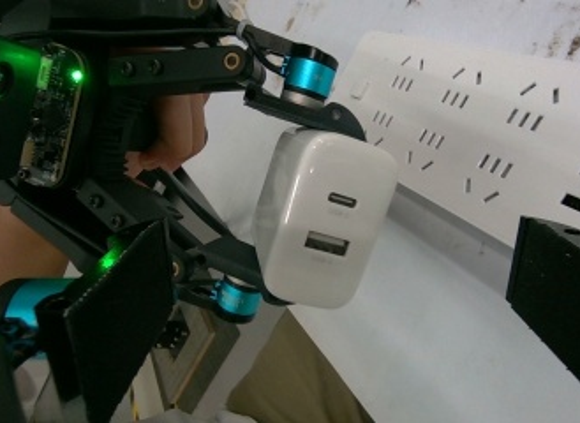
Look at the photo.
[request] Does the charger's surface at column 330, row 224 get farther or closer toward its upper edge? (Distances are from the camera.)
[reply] Closer.
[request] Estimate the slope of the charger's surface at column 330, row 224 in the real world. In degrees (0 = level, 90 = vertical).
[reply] 60°.
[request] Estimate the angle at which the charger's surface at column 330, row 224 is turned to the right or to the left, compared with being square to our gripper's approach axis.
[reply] 5° to the right.
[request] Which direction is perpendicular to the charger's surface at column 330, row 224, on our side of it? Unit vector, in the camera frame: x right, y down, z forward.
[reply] [0.07, 0.24, -0.97]
